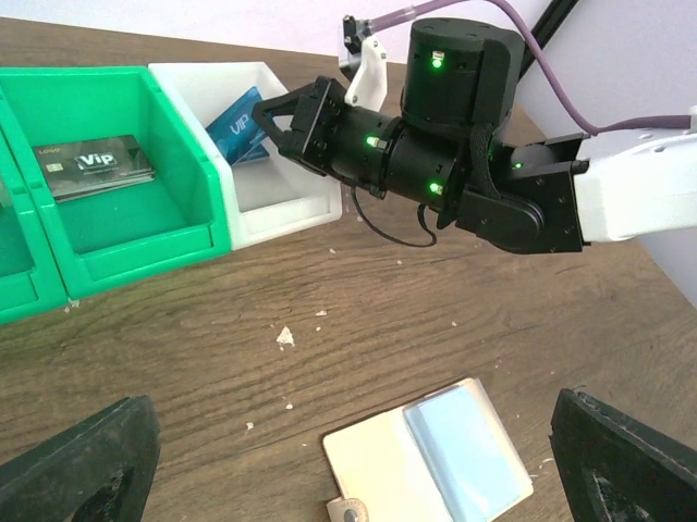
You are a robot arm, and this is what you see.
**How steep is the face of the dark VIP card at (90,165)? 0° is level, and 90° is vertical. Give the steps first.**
Normal (right, down, forward): x=0.42, y=-0.50, z=-0.76
Up: x=0.34, y=-0.58, z=-0.74
Result: 7°.

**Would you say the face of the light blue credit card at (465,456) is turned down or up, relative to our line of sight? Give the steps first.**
Normal (right, down, forward): x=0.32, y=-0.53, z=-0.79
Result: Up.

